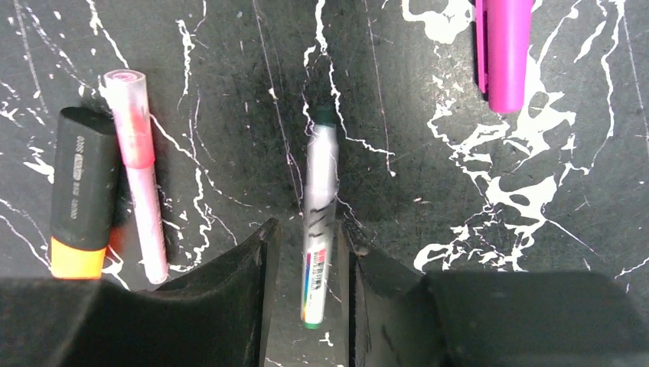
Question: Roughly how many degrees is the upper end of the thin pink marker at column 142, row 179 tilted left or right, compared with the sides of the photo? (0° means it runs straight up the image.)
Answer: 9° left

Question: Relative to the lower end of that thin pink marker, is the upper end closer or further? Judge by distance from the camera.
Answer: closer

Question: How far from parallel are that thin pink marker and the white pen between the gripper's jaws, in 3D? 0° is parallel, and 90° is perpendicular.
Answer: 10°

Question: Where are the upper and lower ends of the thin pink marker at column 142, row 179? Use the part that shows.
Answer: column 124, row 69 and column 159, row 283

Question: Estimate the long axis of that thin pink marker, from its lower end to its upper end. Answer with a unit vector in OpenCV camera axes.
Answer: [0.19, -0.79, -0.58]

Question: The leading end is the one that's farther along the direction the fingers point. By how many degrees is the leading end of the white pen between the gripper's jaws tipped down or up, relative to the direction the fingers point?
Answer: 70° up

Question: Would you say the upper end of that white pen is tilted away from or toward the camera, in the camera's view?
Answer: toward

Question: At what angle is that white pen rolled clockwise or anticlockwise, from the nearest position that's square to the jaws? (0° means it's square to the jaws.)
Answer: 4° clockwise

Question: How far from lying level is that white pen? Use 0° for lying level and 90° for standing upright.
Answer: 5°

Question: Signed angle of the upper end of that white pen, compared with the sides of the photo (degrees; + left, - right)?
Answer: -4

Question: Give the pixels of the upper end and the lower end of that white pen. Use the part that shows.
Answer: column 327, row 107 and column 311, row 328

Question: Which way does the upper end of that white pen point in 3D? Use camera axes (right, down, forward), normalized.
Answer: [0.07, -0.87, -0.49]

